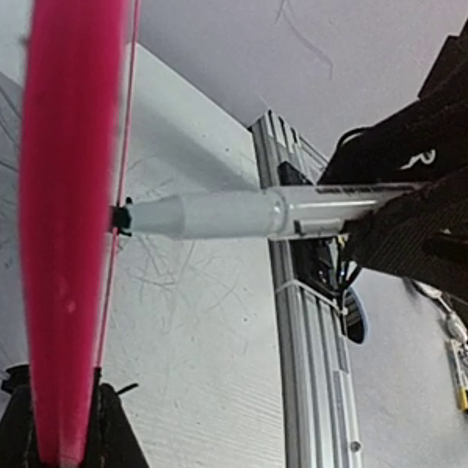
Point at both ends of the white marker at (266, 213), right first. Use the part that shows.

(417, 197) and (115, 224)

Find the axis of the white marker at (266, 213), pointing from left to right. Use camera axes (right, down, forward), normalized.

x=0.86, y=-0.07, z=0.50

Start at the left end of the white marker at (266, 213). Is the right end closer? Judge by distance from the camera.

no

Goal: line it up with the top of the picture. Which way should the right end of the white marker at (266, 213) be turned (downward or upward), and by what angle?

turn it 5 degrees downward

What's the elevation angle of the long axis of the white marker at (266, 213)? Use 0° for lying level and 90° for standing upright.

25 degrees

